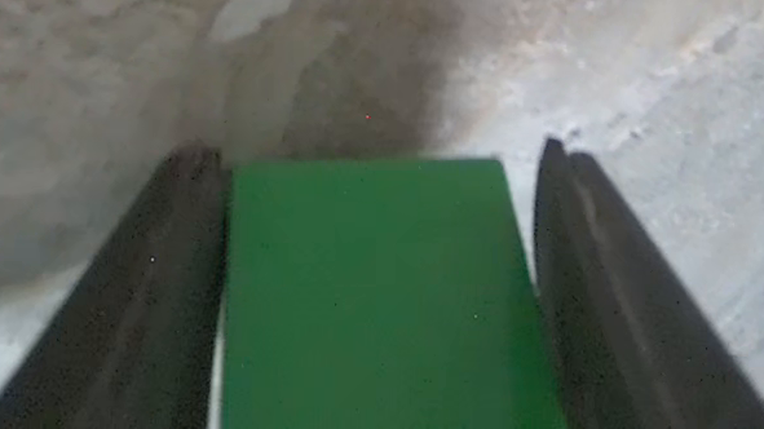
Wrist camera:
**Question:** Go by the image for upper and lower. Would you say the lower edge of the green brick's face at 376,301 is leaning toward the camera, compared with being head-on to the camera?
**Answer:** yes

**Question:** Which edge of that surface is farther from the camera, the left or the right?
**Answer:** right

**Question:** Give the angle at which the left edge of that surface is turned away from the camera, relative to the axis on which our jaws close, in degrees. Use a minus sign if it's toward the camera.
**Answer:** -10

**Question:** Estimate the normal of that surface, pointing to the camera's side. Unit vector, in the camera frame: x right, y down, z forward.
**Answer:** x=0.17, y=-0.42, z=-0.89

